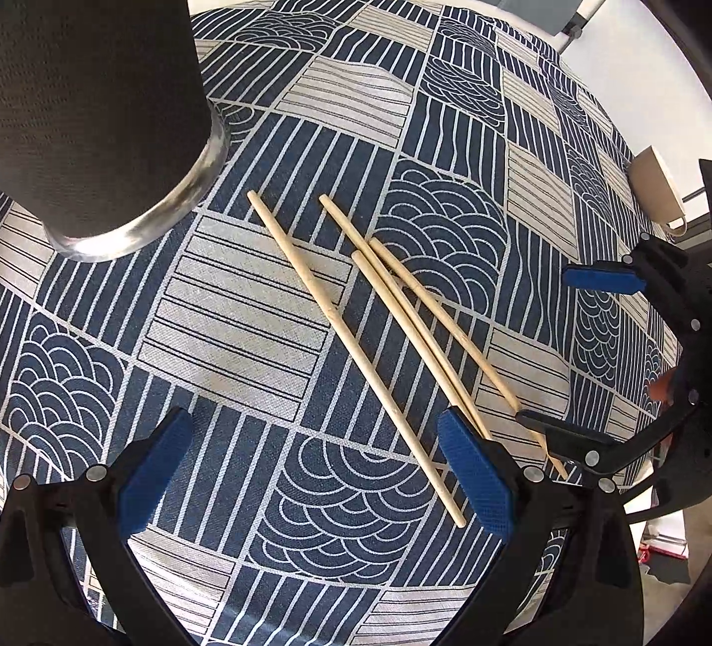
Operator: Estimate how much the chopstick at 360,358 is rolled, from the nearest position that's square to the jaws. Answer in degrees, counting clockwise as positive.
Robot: -35
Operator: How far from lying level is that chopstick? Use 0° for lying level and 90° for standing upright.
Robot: 0°
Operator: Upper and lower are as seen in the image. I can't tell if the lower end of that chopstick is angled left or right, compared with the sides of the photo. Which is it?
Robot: right
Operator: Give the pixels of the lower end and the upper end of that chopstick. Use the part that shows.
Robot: 463,527 and 250,191
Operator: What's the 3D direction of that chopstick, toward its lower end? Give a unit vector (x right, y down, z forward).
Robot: (0.54, 0.84, 0.01)
